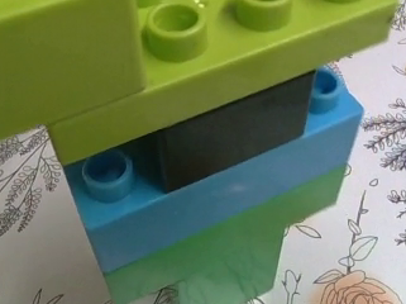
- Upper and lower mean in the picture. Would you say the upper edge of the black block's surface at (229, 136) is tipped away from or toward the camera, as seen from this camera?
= toward
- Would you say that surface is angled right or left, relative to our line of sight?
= right
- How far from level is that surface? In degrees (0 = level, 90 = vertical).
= 87°
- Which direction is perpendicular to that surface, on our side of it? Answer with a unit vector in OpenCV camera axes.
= (0.45, 0.73, -0.51)
